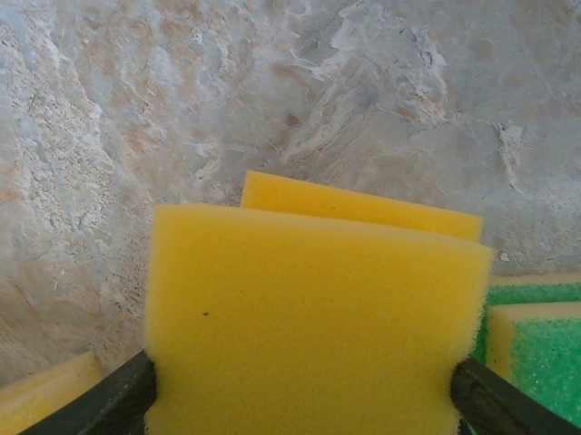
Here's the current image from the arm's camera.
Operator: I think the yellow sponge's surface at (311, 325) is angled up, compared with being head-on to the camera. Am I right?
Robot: No
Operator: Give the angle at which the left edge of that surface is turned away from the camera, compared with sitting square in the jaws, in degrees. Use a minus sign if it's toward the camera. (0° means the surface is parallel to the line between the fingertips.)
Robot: -3
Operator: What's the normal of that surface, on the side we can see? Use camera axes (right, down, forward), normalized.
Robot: x=0.03, y=0.12, z=-0.99
